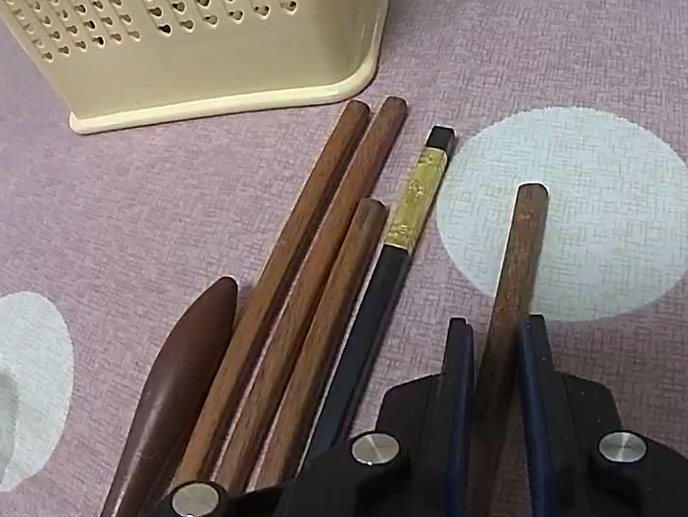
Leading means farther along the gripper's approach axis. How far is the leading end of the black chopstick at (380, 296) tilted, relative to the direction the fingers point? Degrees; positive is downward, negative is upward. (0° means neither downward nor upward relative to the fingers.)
-40

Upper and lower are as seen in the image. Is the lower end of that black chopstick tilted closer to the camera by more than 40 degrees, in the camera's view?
No.

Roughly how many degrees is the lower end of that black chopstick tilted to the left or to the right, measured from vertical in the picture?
20 degrees left.

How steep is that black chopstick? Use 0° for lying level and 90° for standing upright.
1 degree.

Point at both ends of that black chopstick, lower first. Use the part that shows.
(320, 465) and (445, 127)

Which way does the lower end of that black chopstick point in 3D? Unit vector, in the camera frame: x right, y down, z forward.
[-0.36, 0.85, -0.38]

